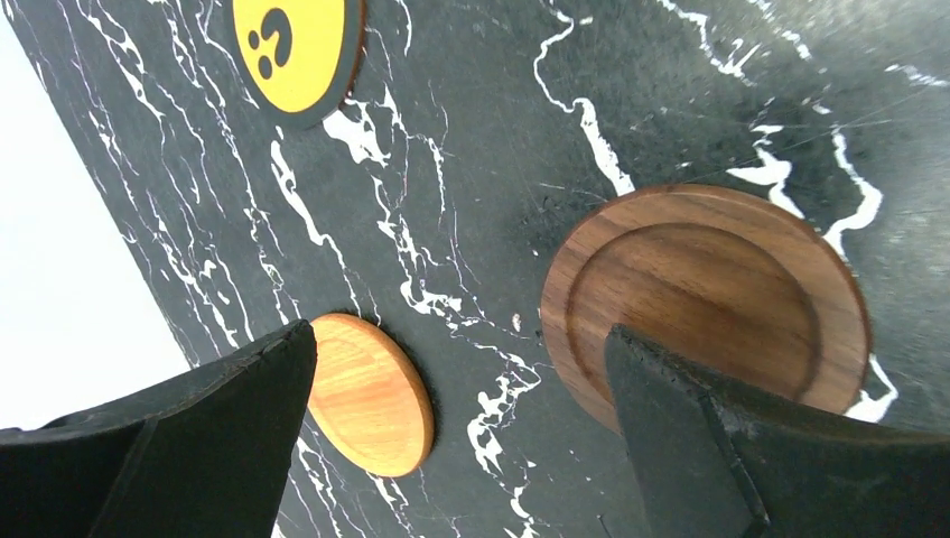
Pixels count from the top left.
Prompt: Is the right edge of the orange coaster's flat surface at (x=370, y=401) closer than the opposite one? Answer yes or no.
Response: Yes.

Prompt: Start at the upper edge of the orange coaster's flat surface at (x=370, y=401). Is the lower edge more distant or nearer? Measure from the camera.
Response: More distant.

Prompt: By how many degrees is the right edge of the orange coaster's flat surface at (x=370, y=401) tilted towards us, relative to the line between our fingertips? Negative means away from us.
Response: 33

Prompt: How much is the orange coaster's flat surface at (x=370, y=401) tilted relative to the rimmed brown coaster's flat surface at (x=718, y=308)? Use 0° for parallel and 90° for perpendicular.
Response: 1°.

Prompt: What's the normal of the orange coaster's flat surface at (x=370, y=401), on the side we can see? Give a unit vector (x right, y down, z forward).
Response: x=-0.54, y=0.30, z=-0.79

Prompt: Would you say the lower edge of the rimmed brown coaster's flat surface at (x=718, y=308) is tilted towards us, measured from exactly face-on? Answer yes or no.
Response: No.

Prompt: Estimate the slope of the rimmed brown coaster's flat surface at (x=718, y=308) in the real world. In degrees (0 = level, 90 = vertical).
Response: 1°.

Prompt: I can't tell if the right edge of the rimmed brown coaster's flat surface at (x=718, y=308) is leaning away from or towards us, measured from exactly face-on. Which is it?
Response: Towards.

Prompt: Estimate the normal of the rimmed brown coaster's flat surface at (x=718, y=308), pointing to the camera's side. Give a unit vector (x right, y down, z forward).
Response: x=-0.54, y=0.31, z=-0.79

